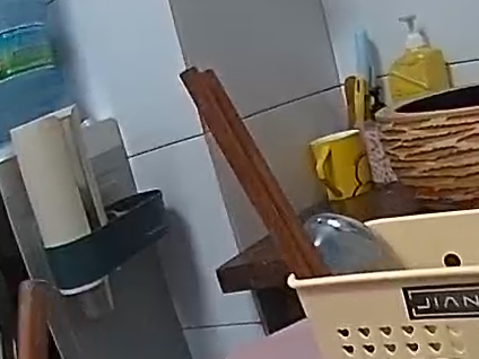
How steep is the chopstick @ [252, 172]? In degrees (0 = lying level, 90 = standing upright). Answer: 75°
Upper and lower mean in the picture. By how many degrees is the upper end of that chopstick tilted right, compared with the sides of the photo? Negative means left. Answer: -30
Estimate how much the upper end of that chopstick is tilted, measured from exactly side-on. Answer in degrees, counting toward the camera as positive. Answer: 0
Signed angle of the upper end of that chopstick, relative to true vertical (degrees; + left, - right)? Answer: 13
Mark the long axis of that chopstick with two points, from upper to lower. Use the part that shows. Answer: [191, 65] and [314, 280]
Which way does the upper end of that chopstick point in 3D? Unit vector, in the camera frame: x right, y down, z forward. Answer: [-0.51, -0.86, 0.00]
